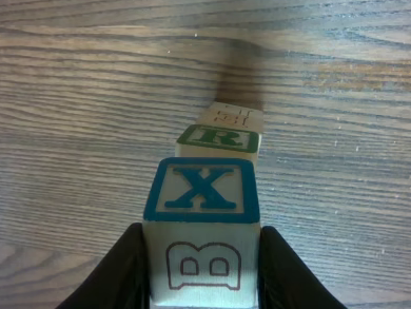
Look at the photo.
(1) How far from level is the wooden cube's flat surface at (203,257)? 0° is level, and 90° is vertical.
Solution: 8°
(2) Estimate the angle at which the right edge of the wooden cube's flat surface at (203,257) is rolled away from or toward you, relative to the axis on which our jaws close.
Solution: Toward by 2°
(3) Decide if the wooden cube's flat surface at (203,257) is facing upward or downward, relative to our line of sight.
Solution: Down
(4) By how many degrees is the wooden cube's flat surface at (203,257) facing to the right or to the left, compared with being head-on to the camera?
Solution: Left by 5°
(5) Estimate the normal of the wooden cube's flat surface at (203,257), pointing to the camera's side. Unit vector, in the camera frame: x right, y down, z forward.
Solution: [-0.06, 0.38, -0.92]
